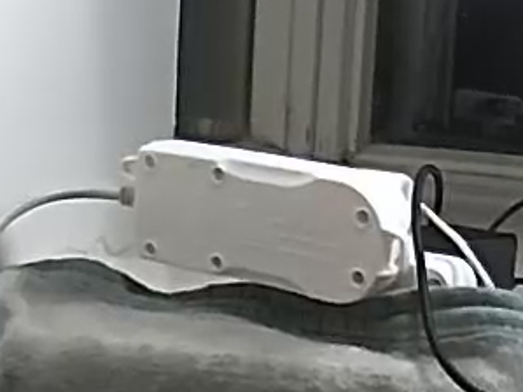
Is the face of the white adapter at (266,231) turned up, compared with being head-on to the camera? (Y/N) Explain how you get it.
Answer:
Normal (right, down, forward): x=-0.56, y=0.17, z=-0.81
Result: N
